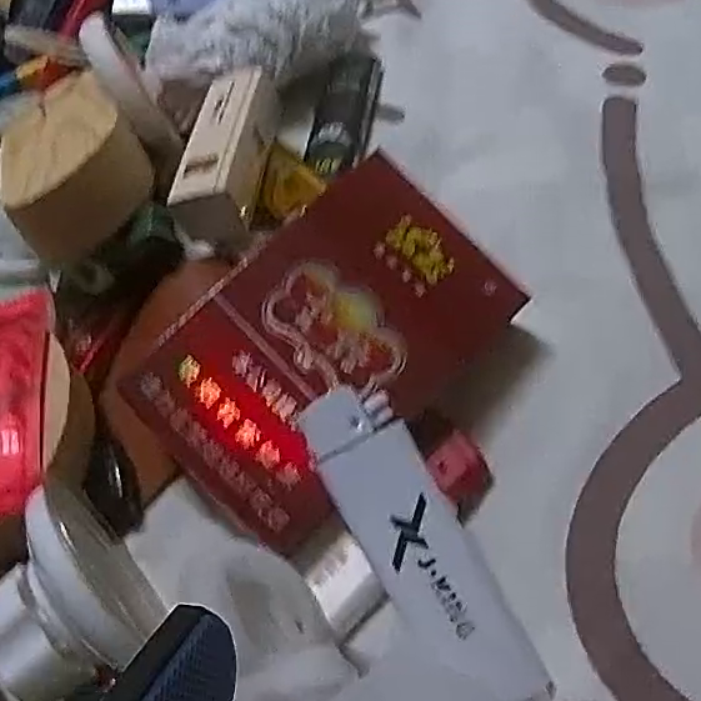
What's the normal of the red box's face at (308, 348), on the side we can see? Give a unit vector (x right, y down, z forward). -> (0.09, -0.25, -0.96)
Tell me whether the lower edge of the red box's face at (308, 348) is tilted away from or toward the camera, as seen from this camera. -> toward
